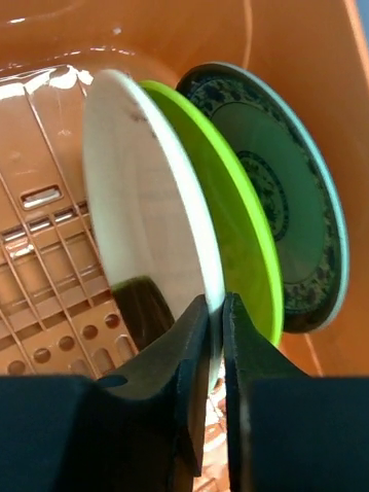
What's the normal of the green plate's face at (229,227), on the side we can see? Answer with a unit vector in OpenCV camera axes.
(-0.82, 0.37, -0.43)
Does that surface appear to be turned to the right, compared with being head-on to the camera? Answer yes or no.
No.
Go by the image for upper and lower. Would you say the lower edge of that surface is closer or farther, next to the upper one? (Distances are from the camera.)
Farther.
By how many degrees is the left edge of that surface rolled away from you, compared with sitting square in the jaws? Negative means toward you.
50
